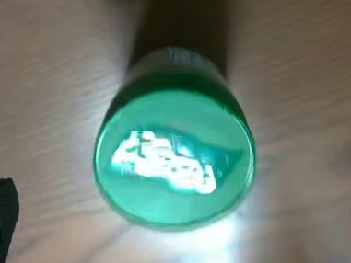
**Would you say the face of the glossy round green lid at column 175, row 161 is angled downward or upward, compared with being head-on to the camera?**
downward

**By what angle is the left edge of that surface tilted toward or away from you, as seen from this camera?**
away from me by 1 degree

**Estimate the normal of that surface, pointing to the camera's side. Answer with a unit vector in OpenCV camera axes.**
x=-0.02, y=0.43, z=-0.90

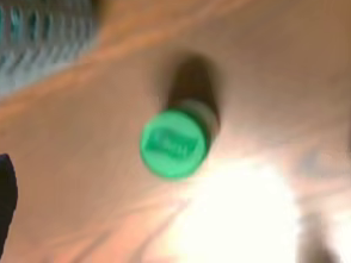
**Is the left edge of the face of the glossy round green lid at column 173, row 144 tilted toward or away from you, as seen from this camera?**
away from me

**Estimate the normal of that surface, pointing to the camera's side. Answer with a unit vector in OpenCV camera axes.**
x=-0.28, y=0.22, z=-0.93

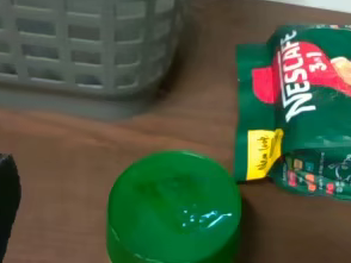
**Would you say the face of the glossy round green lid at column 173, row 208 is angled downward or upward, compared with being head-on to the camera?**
upward

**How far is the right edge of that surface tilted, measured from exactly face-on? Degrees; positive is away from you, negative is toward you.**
2

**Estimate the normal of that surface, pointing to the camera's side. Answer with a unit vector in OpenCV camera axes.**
x=0.04, y=-0.72, z=-0.69

